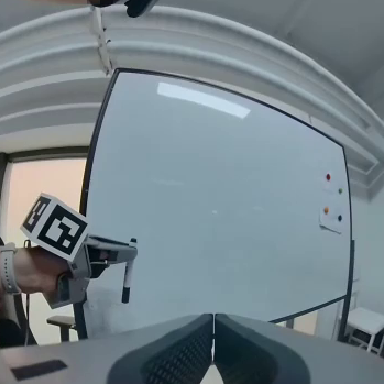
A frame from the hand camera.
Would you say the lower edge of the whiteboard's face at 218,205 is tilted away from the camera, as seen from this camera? no
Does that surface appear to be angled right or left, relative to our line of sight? right
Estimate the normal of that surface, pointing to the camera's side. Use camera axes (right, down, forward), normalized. [0.22, -0.26, -0.94]
